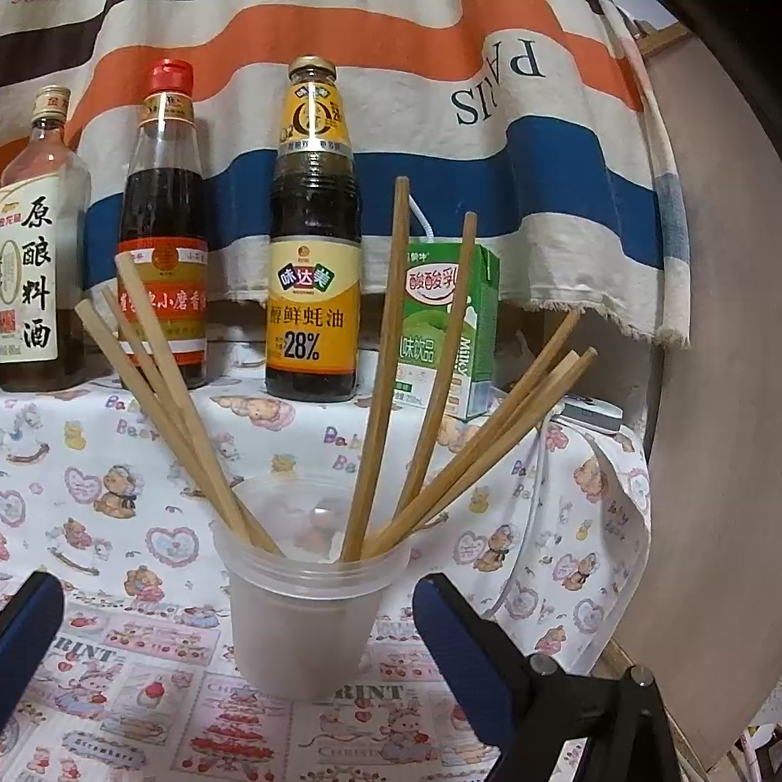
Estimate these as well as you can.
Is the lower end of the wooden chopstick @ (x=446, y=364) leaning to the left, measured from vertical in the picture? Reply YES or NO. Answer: YES
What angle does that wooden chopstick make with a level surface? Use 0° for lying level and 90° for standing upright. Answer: 80°.
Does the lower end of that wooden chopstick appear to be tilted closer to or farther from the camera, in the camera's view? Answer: Farther from the camera.
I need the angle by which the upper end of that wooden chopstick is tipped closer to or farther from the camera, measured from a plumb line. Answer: Closer to the camera by 6°.
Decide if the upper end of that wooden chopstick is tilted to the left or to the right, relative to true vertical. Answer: To the right.
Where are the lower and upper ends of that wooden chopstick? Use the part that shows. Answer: (x=403, y=514) and (x=472, y=212)
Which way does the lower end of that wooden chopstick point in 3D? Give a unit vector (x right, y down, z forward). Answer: [-0.23, 0.95, 0.23]
